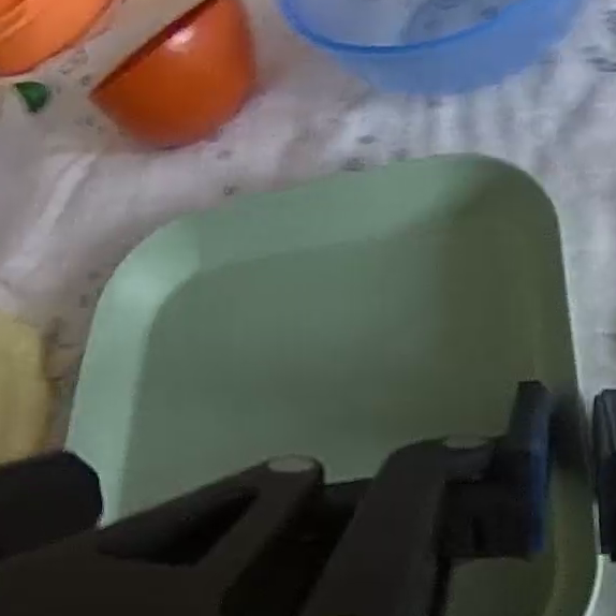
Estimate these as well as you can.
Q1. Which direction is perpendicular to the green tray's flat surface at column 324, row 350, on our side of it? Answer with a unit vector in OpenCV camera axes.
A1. [-0.45, -0.46, -0.76]

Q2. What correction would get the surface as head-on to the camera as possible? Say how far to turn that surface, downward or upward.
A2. turn it 28 deg down

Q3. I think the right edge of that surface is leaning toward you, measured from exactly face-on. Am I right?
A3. yes

